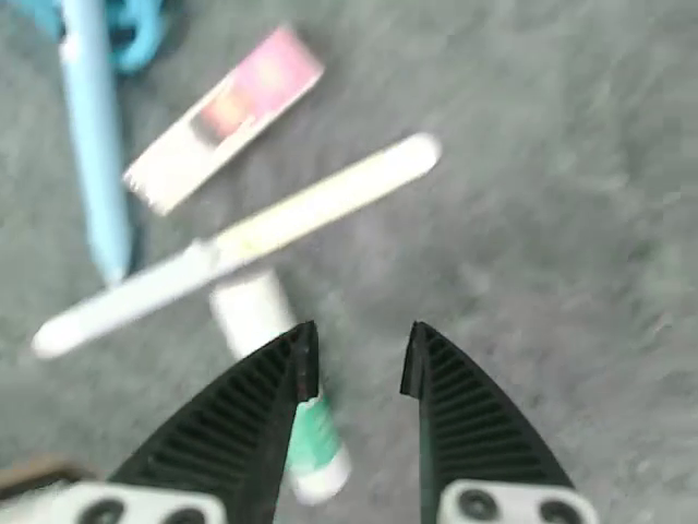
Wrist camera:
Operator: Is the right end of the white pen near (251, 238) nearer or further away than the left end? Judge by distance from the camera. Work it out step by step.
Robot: Ends: right (439, 144); left (32, 348)
Axis, left to right (right, down, forward): (0.89, -0.42, -0.19)
Result: Nearer
